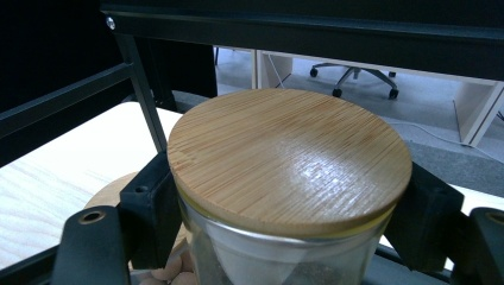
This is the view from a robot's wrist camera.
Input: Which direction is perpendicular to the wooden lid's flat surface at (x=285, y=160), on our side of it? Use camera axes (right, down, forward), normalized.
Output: [0.03, -0.80, -0.60]
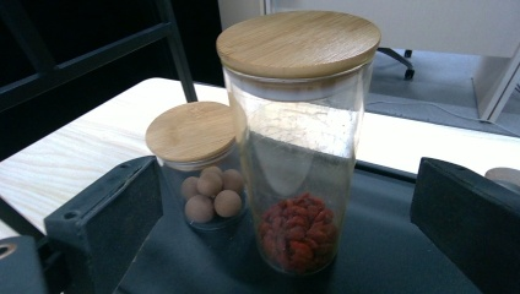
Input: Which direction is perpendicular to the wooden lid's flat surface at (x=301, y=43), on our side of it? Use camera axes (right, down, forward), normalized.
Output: [-0.08, -0.74, -0.67]
